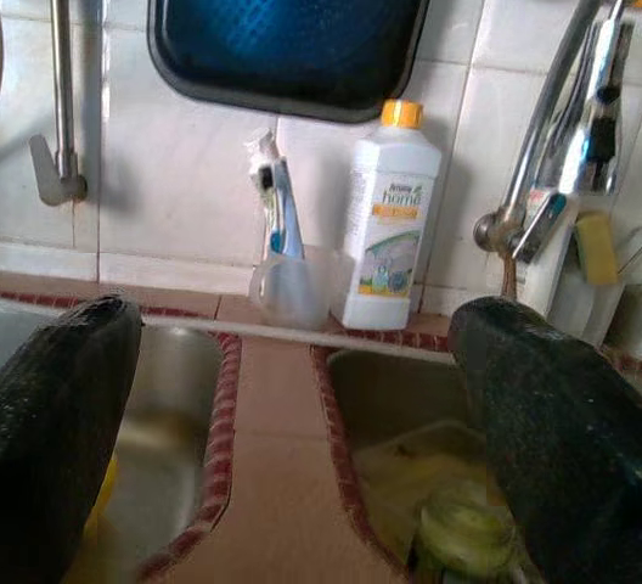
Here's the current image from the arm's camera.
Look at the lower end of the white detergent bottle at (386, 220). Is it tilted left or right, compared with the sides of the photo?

left

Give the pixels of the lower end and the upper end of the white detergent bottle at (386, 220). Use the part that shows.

(364, 331) and (411, 101)

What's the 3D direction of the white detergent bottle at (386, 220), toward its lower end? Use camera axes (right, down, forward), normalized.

x=-0.17, y=0.95, z=0.25

